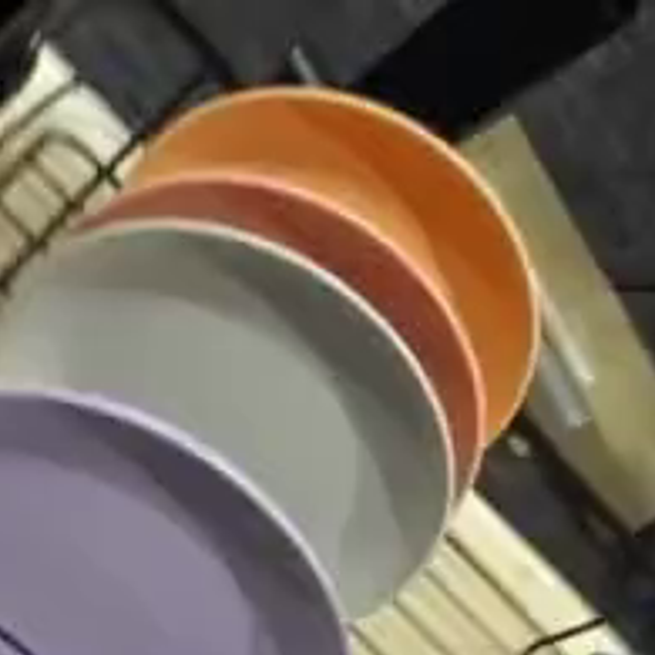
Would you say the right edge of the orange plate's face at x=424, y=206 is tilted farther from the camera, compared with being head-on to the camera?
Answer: No.
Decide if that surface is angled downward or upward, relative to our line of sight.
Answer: Down.
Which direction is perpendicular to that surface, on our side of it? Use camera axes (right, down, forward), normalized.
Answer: x=-0.27, y=0.53, z=-0.80
